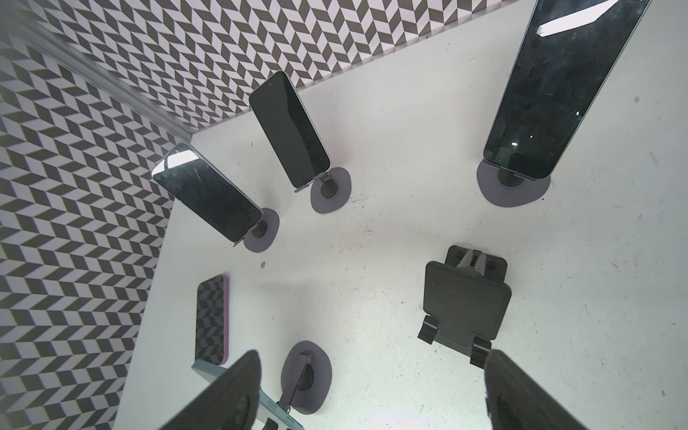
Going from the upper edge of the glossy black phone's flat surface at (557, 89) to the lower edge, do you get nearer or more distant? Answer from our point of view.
more distant
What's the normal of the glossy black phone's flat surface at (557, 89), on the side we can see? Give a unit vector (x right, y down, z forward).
(-0.65, 0.51, -0.57)
